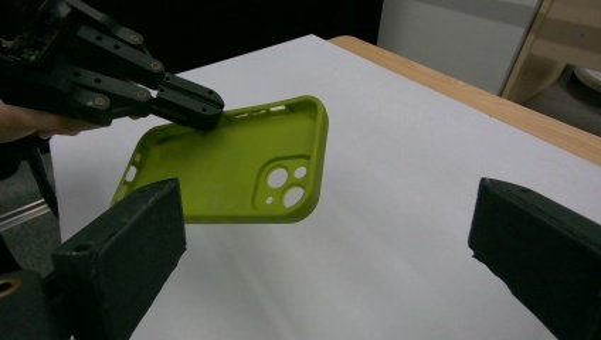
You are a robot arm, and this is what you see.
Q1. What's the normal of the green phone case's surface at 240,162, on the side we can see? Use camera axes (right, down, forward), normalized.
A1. [-0.41, -0.47, -0.78]

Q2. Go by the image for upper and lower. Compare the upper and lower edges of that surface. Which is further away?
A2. Upper

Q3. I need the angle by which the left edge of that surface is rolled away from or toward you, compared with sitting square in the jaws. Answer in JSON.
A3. {"direction": "away", "degrees": 25}

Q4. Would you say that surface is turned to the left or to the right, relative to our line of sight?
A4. Left

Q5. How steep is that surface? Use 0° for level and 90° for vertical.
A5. 27 degrees

